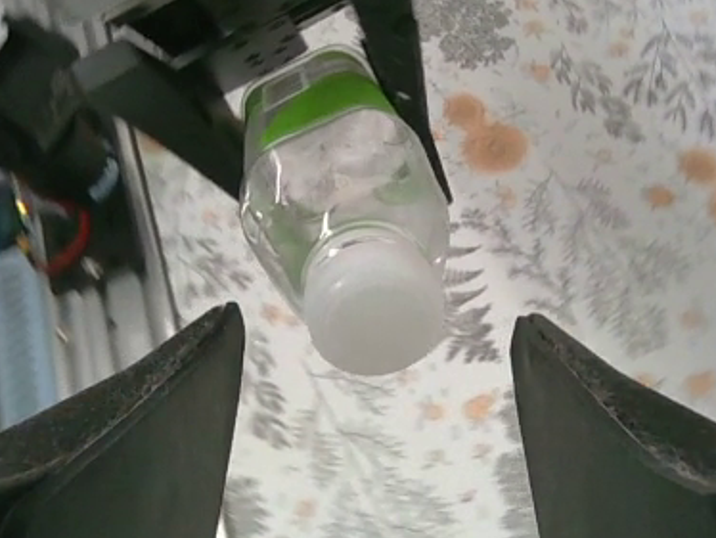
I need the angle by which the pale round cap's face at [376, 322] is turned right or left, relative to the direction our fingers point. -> Right by 9°
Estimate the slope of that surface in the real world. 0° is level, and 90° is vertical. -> 57°
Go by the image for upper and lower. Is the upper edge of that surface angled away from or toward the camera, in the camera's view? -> Toward the camera
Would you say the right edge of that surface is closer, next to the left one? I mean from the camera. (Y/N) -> N
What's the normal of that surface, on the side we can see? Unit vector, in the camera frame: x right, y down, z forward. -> (0.11, 0.46, -0.88)
